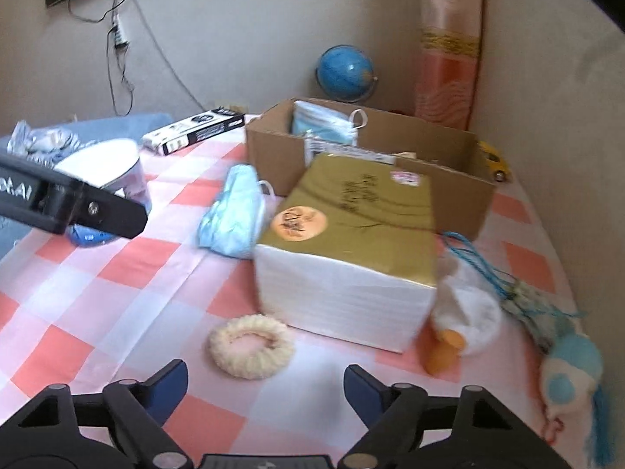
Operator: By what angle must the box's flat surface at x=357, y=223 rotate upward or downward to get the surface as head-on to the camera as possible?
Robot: Turn it 54° down
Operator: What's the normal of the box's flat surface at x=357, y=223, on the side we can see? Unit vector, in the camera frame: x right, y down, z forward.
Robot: (0.06, -0.78, -0.62)
